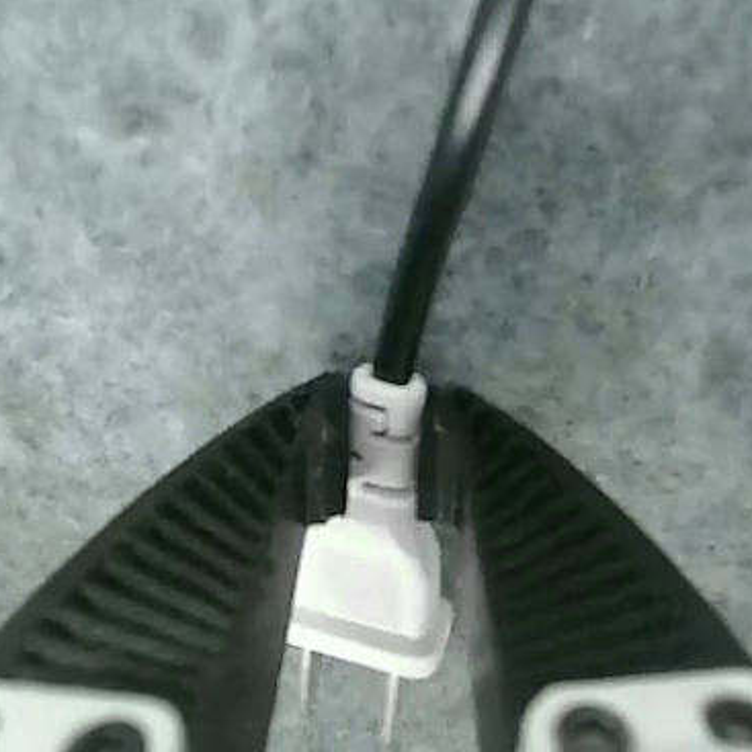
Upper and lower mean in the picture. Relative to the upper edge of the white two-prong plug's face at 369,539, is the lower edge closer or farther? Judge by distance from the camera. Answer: farther
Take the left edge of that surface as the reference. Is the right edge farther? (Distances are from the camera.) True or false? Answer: false
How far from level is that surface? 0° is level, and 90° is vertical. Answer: 8 degrees
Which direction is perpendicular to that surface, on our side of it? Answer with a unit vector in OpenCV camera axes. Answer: (-0.18, 0.45, -0.88)
